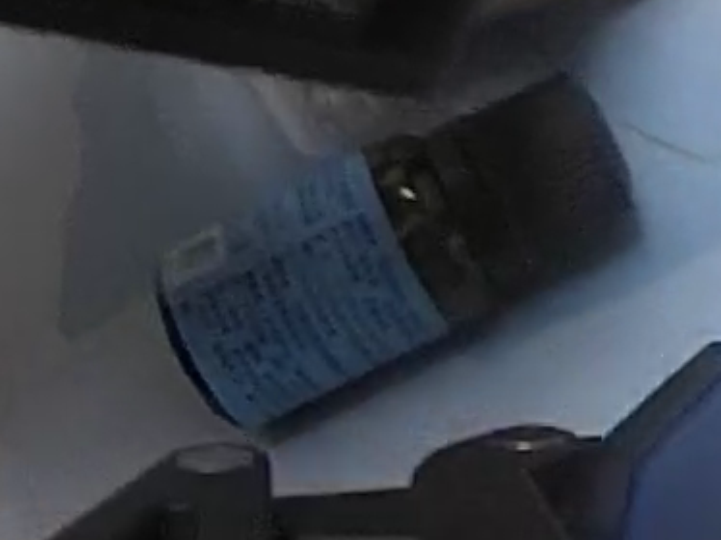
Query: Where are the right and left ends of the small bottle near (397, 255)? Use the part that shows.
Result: (618, 149) and (179, 362)
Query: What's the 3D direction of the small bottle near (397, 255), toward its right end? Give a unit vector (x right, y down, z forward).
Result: [0.90, -0.43, -0.10]
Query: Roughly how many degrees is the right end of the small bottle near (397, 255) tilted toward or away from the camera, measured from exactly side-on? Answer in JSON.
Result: {"direction": "toward", "degrees": 4}
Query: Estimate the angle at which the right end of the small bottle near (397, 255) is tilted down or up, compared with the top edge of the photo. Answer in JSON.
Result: {"direction": "up", "degrees": 26}
